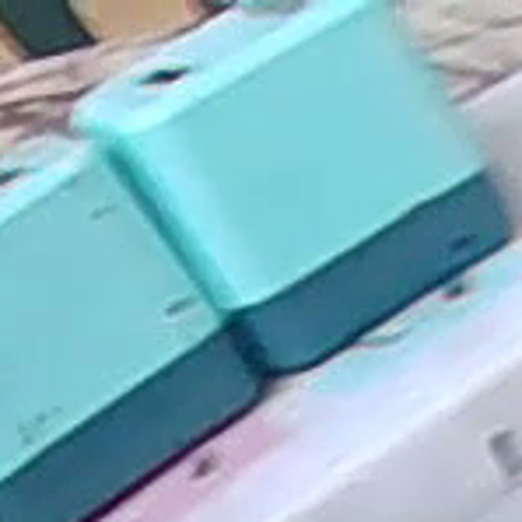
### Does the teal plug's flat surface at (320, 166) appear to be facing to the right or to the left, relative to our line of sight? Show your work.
Normal (right, down, forward): x=0.40, y=0.14, z=-0.91
Result: right

